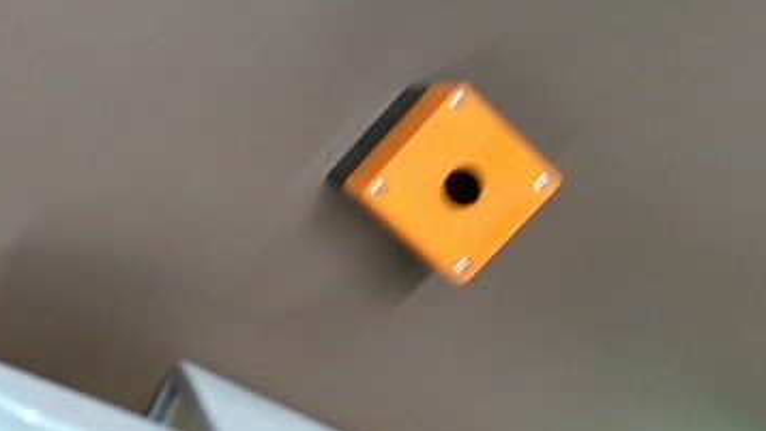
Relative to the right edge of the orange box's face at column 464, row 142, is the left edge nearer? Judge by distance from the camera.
Yes

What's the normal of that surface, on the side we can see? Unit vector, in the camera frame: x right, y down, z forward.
x=0.36, y=0.16, z=-0.92

